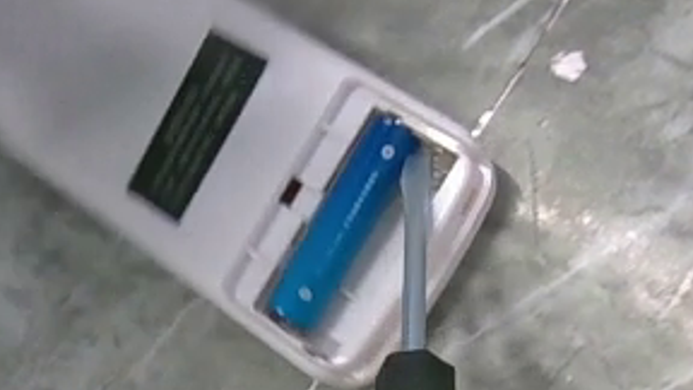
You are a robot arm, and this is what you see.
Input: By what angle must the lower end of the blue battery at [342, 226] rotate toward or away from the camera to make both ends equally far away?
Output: Turn it away from the camera by 2°.
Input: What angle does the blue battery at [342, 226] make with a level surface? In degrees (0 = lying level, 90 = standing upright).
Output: 1°.
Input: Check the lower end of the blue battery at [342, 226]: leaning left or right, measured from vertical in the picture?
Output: Left.
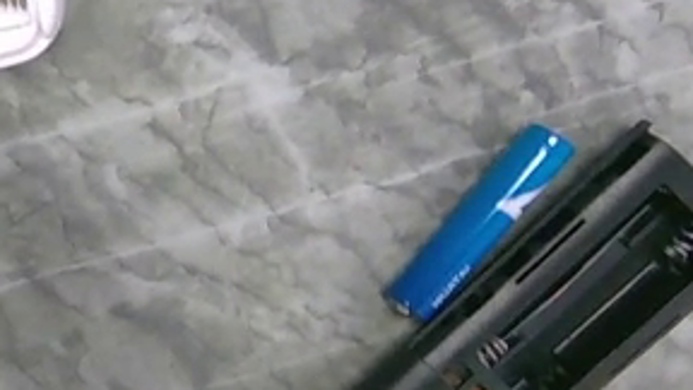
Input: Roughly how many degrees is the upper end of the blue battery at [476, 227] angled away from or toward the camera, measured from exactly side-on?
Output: Away from the camera by 4°.
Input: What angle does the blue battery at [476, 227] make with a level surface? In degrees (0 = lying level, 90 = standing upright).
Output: 1°.
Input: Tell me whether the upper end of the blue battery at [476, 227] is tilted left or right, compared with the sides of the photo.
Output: Right.
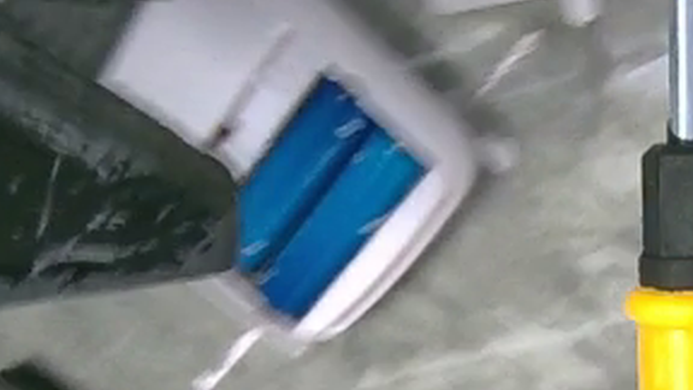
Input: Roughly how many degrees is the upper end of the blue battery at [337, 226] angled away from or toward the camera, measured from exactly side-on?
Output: Toward the camera by 32°.
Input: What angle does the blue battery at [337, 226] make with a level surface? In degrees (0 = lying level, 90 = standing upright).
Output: 0°.
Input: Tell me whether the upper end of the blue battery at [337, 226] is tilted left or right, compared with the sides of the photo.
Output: Right.
